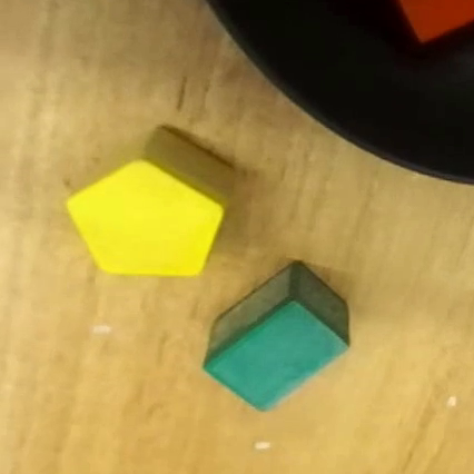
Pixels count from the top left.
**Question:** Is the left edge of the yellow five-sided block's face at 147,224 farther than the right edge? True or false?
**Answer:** true

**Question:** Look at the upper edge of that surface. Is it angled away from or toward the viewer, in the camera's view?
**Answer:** toward

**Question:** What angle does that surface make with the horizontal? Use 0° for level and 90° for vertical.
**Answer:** 1°

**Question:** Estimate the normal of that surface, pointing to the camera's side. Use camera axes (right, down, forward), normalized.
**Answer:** x=-0.10, y=0.35, z=-0.93

